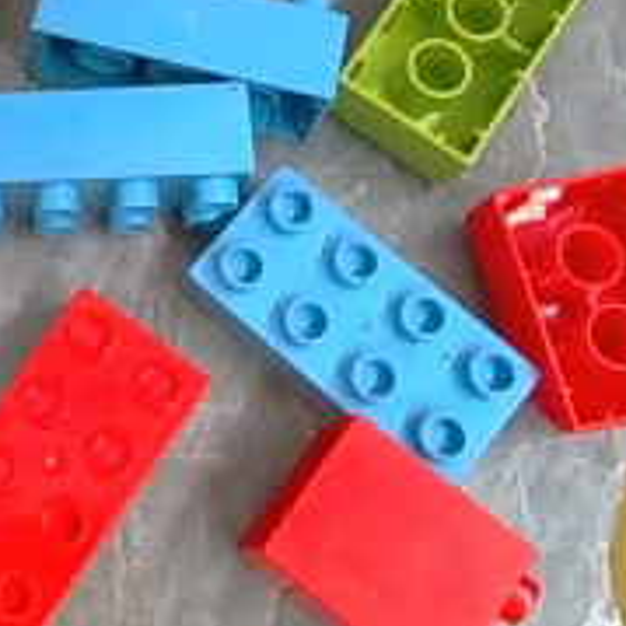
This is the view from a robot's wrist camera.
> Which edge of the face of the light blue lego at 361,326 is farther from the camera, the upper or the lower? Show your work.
Normal (right, down, forward): [0.19, -0.16, -0.97]
Result: Upper
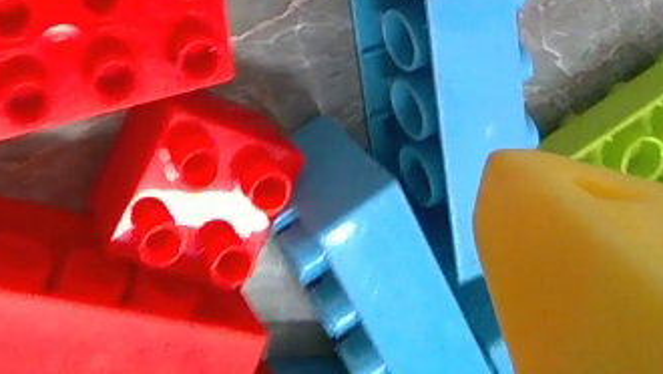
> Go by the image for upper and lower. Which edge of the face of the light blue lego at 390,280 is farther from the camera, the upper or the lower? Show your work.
Normal (right, down, forward): [0.45, 0.48, -0.76]
Result: Lower
